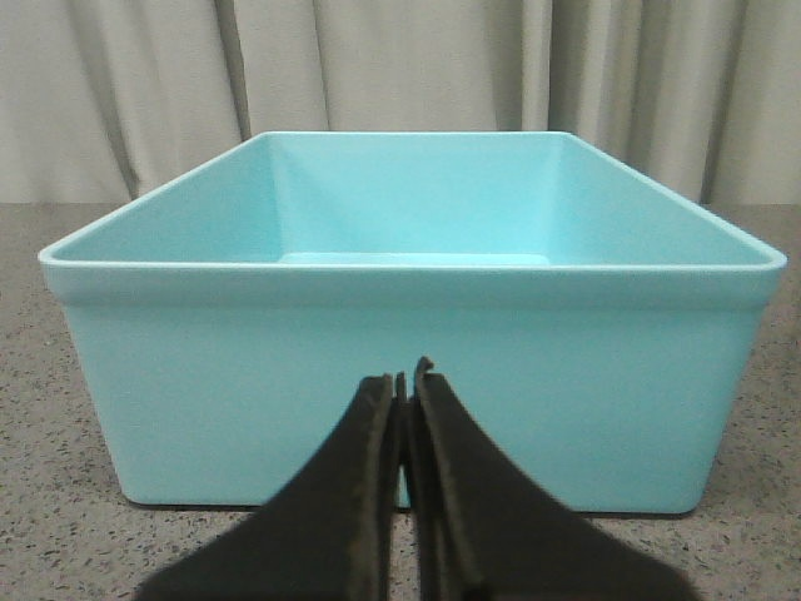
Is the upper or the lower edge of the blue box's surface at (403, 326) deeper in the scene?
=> the lower edge
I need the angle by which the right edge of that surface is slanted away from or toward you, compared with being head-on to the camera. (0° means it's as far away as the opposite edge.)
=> toward me by 1°
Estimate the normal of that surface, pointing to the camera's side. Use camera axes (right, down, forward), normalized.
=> [-0.03, 0.47, -0.88]
